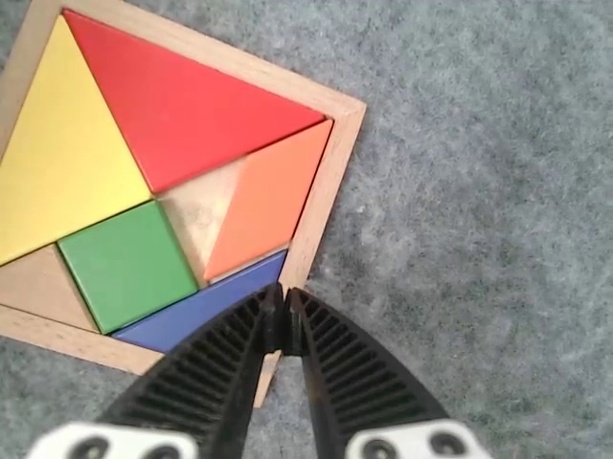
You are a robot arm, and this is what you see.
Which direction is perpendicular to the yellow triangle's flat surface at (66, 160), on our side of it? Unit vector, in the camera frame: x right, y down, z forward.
[0.13, -0.01, -0.99]
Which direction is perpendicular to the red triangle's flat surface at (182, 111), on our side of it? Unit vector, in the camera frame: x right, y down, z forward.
[0.15, -0.01, -0.99]
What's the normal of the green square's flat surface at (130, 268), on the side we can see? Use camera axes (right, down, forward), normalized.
[0.13, 0.01, -0.99]
